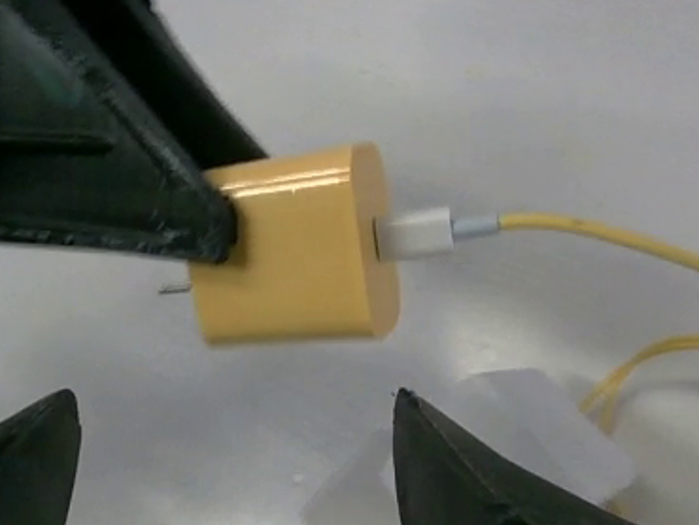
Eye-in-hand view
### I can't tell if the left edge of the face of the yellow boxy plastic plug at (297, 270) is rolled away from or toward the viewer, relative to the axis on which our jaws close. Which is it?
away

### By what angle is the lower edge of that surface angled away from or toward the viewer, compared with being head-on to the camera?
10 deg away

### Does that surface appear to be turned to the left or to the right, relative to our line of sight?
left

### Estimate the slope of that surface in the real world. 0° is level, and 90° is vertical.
28 deg

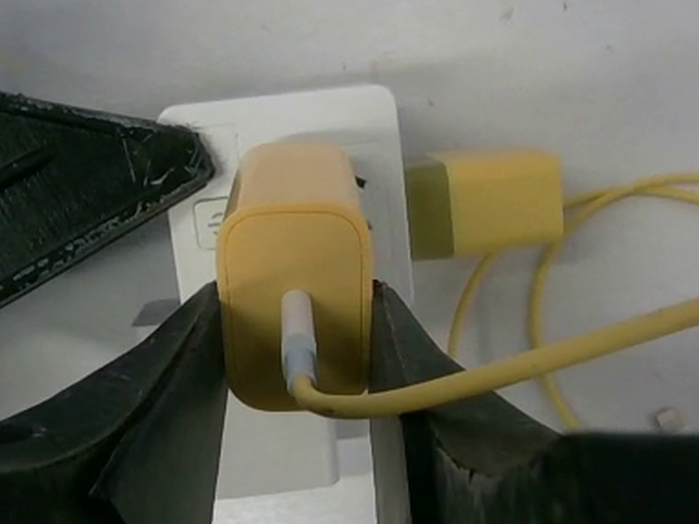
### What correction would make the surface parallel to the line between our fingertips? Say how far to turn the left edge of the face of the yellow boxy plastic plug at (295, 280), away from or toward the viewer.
turn it 5 deg away from the viewer

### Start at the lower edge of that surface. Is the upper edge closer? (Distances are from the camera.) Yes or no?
yes

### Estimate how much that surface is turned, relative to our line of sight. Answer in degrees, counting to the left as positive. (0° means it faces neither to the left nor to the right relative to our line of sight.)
-2

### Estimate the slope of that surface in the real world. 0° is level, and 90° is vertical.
30 deg

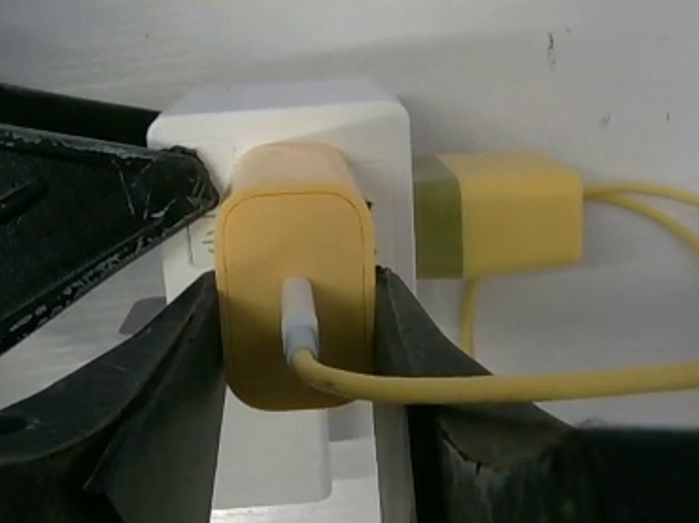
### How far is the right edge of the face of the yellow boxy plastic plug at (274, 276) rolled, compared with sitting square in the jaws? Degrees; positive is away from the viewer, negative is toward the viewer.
4

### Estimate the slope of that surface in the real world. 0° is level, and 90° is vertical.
13 deg

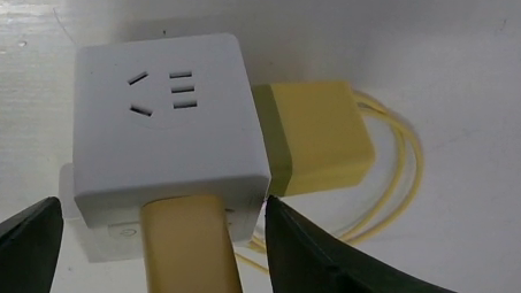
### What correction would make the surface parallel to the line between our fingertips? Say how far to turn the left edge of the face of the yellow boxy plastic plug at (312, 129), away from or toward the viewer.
turn it 1 deg away from the viewer

